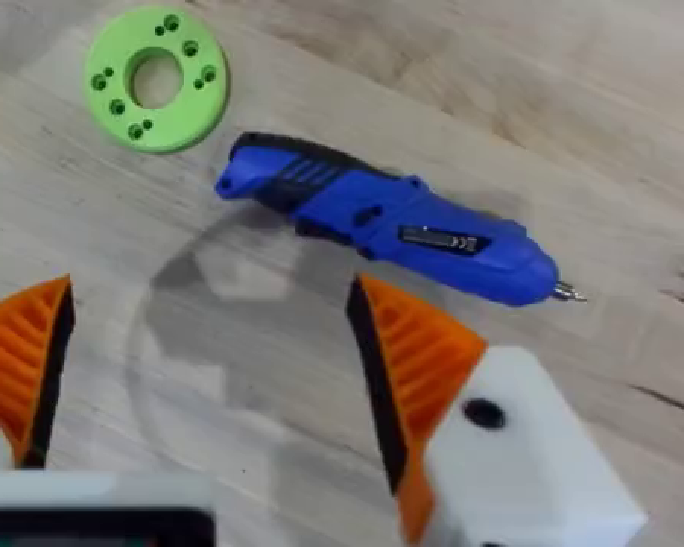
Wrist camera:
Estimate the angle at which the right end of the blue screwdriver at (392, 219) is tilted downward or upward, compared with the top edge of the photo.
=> down by 24 degrees
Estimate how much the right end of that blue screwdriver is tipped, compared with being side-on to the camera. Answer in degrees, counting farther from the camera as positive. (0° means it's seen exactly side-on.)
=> 10
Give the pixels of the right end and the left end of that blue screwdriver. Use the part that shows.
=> (583, 302) and (231, 148)
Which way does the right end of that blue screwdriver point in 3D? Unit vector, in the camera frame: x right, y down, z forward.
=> (0.90, 0.42, 0.12)
